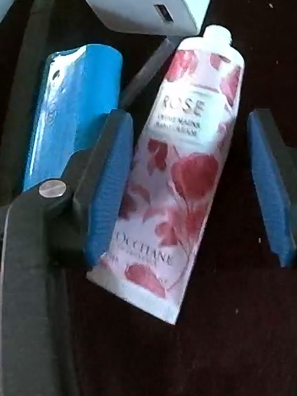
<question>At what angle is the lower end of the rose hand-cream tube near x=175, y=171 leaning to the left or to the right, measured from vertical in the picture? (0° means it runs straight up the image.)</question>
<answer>17 degrees to the left</answer>
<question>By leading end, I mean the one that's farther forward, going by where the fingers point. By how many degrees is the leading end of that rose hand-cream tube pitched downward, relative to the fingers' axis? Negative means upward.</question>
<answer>-56</answer>
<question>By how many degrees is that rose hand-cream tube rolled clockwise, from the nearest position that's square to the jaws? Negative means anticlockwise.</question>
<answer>20</answer>
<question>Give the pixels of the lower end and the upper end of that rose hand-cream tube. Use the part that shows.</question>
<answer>x=129, y=311 and x=219, y=26</answer>
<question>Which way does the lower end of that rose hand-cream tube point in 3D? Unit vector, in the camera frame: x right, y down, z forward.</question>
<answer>x=-0.30, y=0.94, z=0.16</answer>
